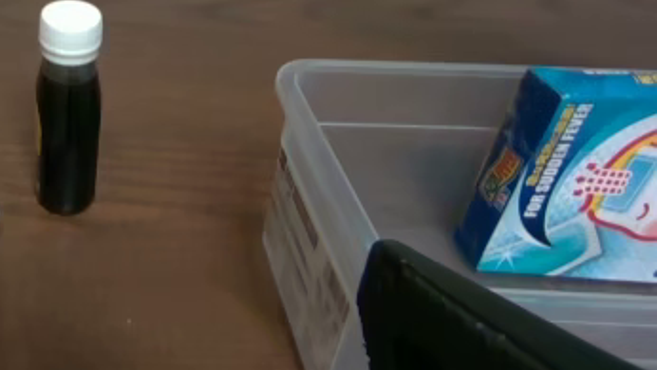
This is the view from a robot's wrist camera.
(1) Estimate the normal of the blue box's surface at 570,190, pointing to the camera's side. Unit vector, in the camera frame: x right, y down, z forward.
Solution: [0.28, 0.62, -0.73]
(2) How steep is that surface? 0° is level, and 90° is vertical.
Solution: 85 degrees
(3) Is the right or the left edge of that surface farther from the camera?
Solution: right
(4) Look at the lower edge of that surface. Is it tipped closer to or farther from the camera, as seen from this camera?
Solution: farther
